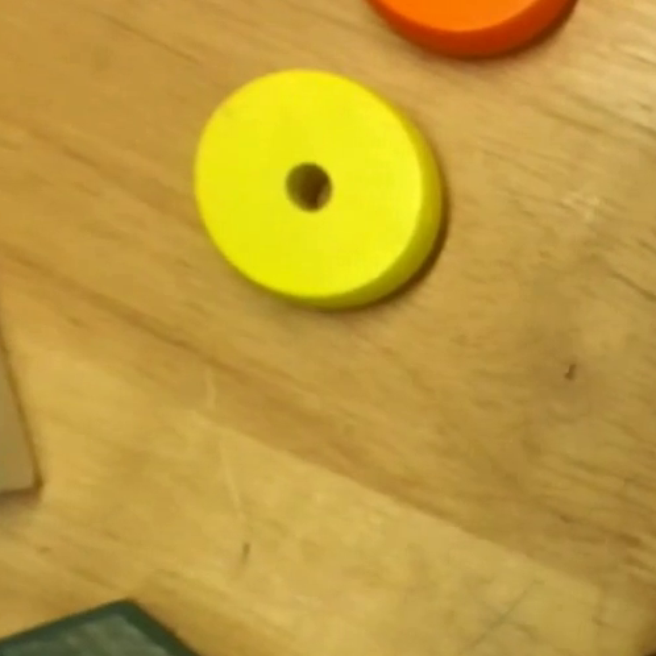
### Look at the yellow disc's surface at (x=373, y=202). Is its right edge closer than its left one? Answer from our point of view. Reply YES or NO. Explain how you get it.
Normal (right, down, forward): [-0.35, -0.07, -0.93]
Result: YES

